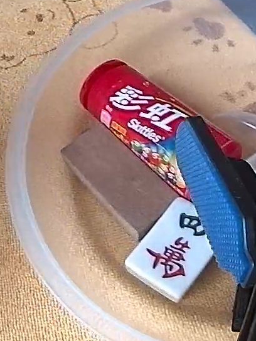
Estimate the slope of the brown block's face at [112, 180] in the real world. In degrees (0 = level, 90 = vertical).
3°
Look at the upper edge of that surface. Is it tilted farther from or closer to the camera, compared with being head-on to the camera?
Farther from the camera
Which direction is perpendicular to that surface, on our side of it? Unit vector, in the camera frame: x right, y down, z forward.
(-0.03, -0.47, -0.88)
